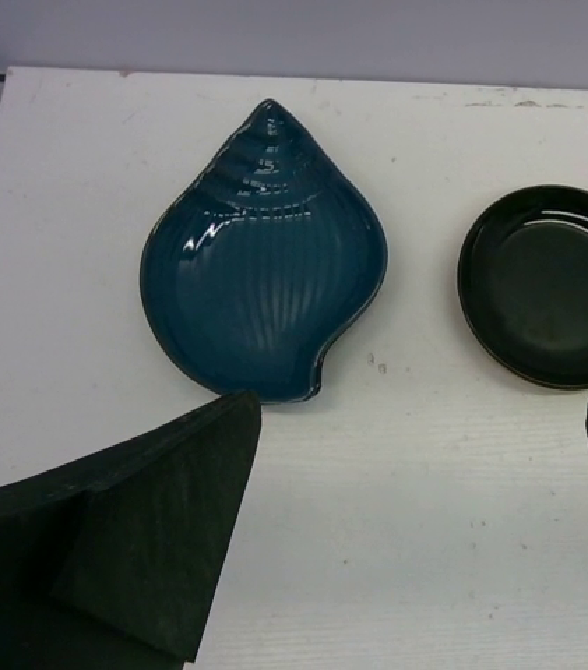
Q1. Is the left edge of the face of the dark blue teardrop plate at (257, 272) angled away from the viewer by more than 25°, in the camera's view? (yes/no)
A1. no

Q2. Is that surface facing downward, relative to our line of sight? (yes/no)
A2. no

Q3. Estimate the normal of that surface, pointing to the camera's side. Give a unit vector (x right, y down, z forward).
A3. (-0.17, -0.21, -0.96)

